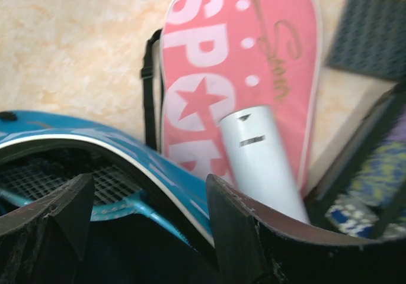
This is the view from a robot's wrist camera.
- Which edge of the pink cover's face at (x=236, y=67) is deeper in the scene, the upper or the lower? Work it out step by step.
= Normal (right, down, forward): [-0.04, -0.29, -0.96]
Result: Upper.
